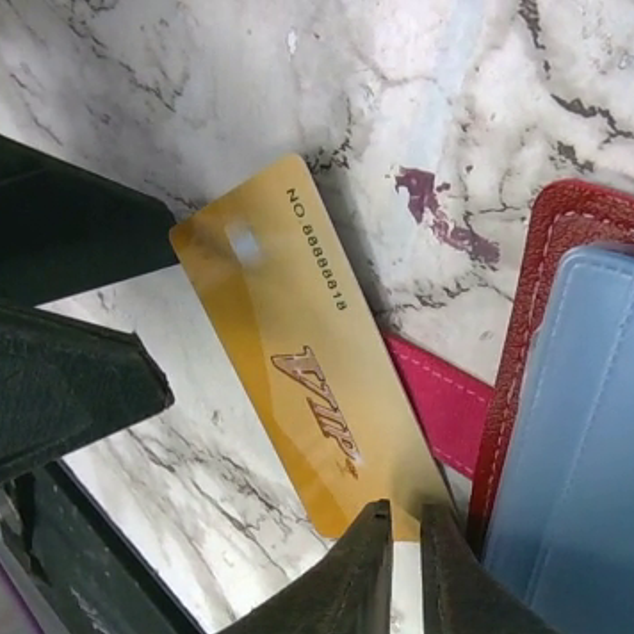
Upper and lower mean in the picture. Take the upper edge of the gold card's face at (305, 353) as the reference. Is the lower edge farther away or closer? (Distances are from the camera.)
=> farther away
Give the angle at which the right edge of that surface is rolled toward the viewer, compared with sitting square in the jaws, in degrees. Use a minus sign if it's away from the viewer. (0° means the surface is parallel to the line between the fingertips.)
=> 35
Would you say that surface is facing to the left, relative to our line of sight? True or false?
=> true
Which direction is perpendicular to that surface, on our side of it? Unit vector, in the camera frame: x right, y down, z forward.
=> [-0.68, 0.32, -0.66]
